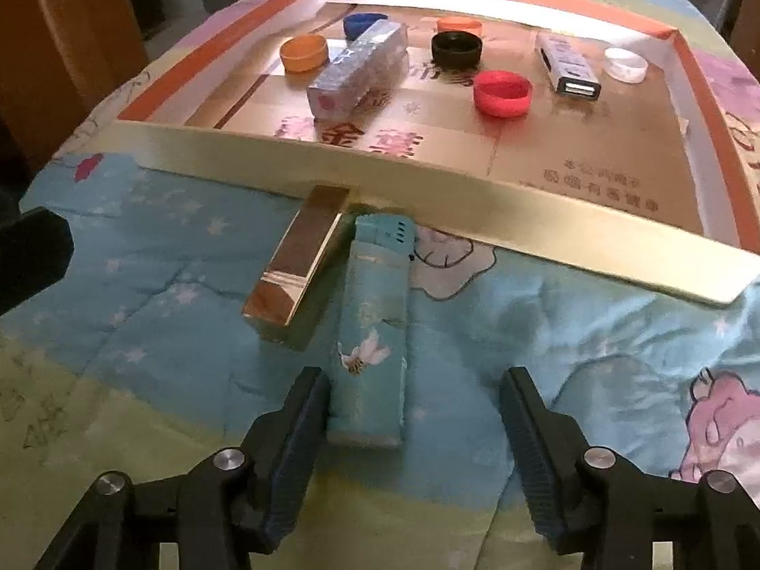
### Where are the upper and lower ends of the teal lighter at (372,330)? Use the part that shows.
(384,213) and (362,446)

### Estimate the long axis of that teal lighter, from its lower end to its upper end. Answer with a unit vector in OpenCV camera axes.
[0.08, -0.84, 0.53]

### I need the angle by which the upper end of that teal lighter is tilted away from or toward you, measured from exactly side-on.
away by 28 degrees

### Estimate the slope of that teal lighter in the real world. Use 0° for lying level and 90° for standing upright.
0 degrees

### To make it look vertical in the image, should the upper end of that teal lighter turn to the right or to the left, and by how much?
turn it left by 5 degrees

